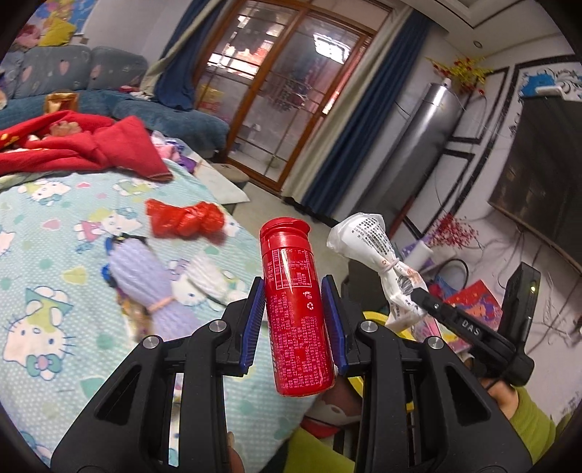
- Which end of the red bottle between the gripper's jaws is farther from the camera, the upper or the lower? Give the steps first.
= Ends: upper [280, 217]; lower [307, 395]
Axis, lower to upper (right, down, forward): x=-0.14, y=-0.88, z=0.46
Result: Upper
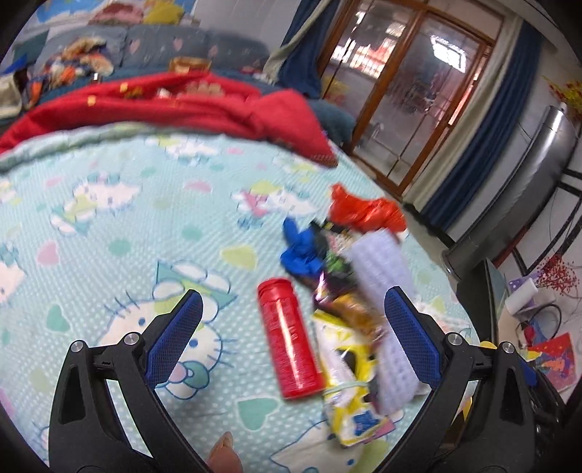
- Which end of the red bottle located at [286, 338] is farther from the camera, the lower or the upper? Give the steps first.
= Ends: upper [271, 278]; lower [303, 396]
Axis, lower to upper (right, down, forward): x=-0.24, y=-0.73, z=0.63
Result: Upper
